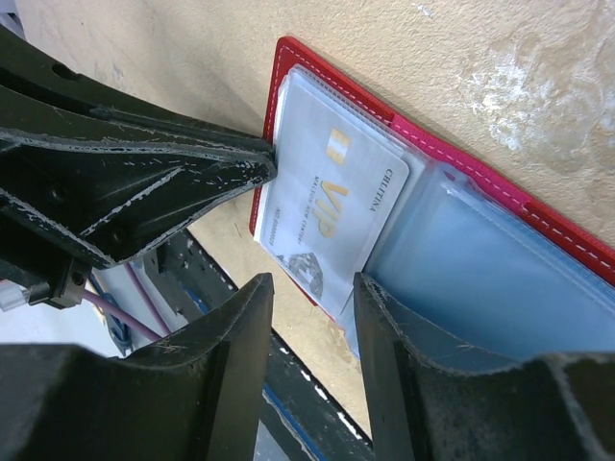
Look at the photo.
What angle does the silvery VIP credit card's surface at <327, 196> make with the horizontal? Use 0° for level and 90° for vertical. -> 2°
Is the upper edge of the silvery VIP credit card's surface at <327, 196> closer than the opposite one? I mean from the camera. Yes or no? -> yes
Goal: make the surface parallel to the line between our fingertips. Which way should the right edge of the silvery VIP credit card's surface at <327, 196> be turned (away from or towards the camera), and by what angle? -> turn it away from the camera by 47°
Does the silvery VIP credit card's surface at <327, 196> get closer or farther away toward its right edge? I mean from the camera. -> closer
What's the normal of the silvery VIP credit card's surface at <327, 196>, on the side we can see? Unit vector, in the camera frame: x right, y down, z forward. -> [-0.74, 0.33, -0.58]
